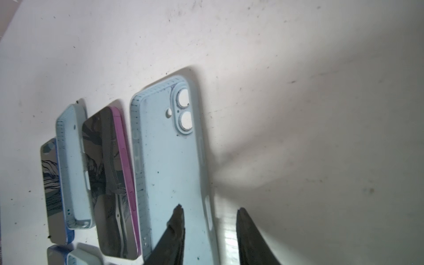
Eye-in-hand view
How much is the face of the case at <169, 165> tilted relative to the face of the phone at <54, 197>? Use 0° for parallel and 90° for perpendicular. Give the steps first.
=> Normal (right, down, forward): (-0.46, 0.01, -0.89)
Other normal: (-0.45, 0.02, -0.89)
Result: 1°.
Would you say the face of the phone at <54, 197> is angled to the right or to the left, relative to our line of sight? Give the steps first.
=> Normal (right, down, forward): (-0.45, 0.02, -0.89)
Result: To the left.
